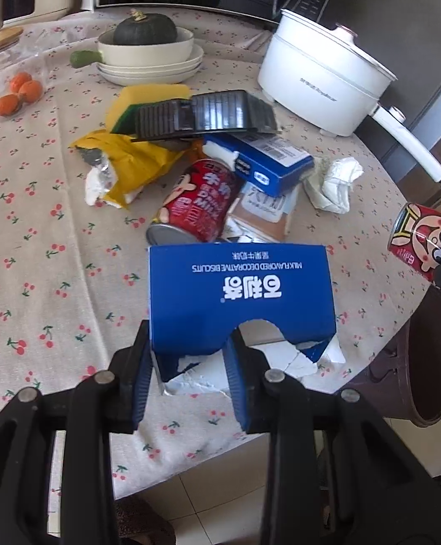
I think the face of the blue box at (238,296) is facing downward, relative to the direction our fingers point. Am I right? no
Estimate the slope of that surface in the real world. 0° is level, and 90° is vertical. 12 degrees
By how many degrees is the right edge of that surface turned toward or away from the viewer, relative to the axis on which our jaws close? 3 degrees away
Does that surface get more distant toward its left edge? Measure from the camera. no
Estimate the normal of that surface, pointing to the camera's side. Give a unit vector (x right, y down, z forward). (0.19, -0.20, -0.96)
